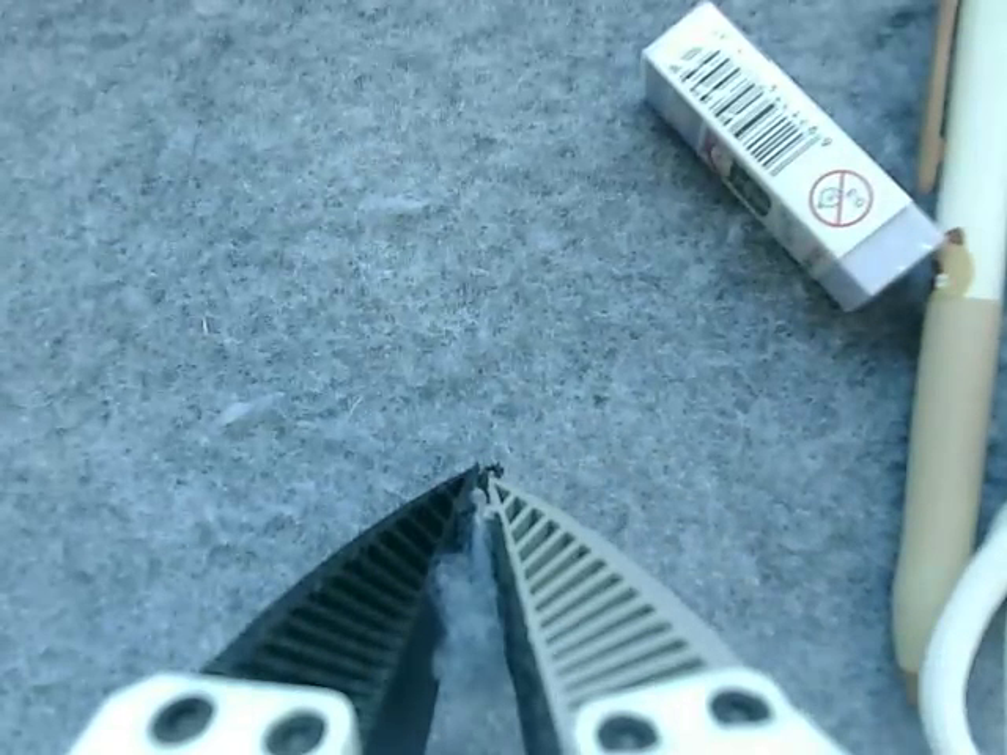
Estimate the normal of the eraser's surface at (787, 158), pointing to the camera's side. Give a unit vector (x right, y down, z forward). [-0.18, -0.05, -0.98]
